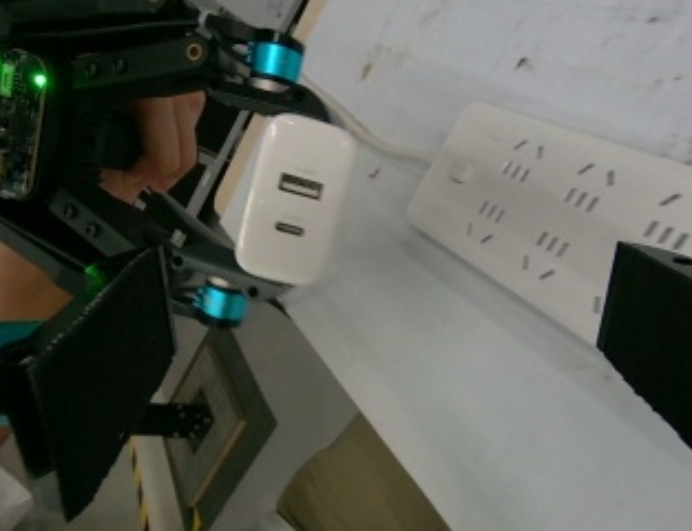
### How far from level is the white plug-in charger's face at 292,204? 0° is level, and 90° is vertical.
61°

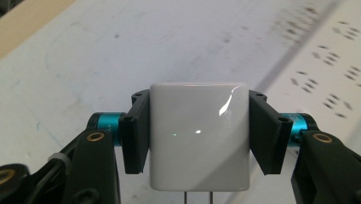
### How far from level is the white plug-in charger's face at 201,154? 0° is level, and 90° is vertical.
16°

